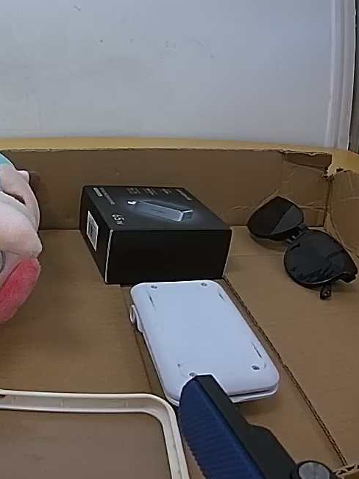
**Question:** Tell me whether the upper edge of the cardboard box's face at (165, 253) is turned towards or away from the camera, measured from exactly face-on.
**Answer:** towards

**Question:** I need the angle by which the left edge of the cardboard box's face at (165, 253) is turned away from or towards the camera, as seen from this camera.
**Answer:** towards by 22 degrees

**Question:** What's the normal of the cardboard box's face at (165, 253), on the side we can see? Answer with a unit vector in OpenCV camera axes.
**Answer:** [0.37, 0.37, -0.85]

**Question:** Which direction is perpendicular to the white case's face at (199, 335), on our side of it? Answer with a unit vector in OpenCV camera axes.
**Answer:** [0.09, -0.90, -0.42]

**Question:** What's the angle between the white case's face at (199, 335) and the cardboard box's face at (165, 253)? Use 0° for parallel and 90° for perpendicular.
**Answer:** 87 degrees

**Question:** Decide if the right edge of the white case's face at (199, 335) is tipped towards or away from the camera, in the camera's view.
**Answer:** away

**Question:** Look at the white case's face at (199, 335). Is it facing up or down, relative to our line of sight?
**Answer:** up

